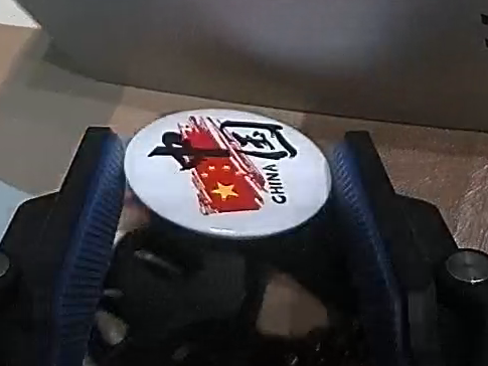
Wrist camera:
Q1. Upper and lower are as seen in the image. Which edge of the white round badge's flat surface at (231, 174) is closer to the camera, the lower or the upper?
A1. Lower

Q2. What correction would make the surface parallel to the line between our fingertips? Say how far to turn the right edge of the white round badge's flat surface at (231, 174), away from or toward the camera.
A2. Turn it 8° toward the camera

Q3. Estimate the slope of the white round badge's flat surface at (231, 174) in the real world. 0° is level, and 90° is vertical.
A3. 38°

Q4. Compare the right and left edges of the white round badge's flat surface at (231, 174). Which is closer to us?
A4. Left

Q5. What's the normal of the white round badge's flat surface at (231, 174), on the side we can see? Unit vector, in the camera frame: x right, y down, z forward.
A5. [0.15, -0.70, -0.70]

